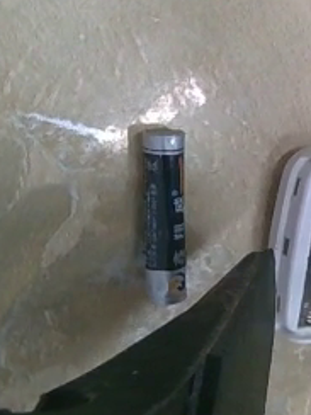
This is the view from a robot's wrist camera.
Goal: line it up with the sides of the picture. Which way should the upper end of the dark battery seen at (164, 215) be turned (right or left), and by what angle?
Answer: turn it right by 1 deg
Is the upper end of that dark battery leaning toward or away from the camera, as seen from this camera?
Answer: toward the camera
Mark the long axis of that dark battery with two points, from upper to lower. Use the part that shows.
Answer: (163, 128) and (166, 304)
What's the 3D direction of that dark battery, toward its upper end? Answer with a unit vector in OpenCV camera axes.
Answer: x=-0.03, y=-0.95, z=-0.32
